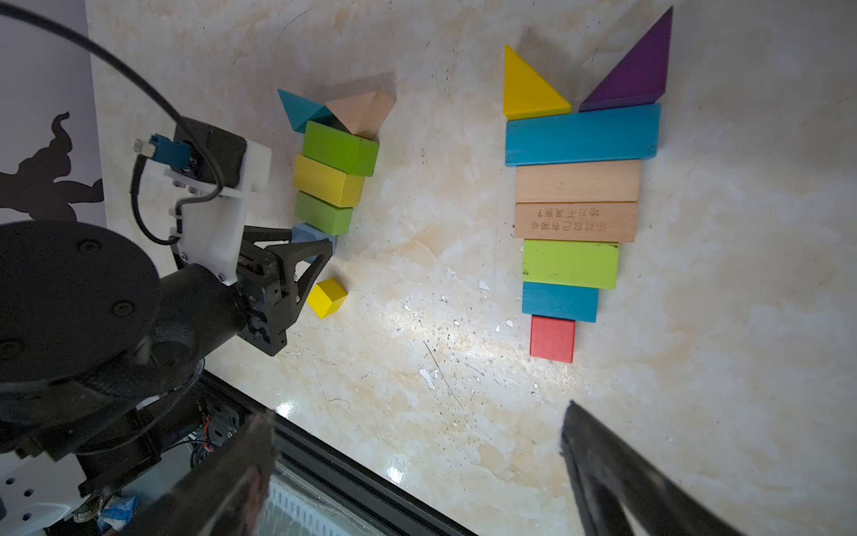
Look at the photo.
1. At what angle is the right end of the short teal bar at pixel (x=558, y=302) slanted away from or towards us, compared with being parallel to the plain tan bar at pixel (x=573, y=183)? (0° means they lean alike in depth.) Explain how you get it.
Ends: right (x=598, y=306); left (x=522, y=299)
Axis, left to right (right, down, forward): x=0.92, y=0.06, z=-0.38
Other ends: right (x=640, y=180); left (x=515, y=186)
Other axis, left to right: x=0.92, y=0.06, z=-0.38
Result: 0°
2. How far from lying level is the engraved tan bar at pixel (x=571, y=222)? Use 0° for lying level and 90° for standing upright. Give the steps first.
Ends: right (x=637, y=225); left (x=514, y=220)
Axis, left to right (right, down, forward): x=0.92, y=0.10, z=-0.37
Up: x=-0.38, y=0.18, z=-0.91
Result: 0°
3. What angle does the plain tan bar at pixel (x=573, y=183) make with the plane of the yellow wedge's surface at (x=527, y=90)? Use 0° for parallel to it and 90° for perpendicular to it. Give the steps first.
Ends: left (x=515, y=186); right (x=640, y=180)
Axis, right to left (right, down, forward): x=-0.92, y=-0.06, z=0.38
Other normal: x=-0.39, y=0.19, z=-0.90
Result: 0°
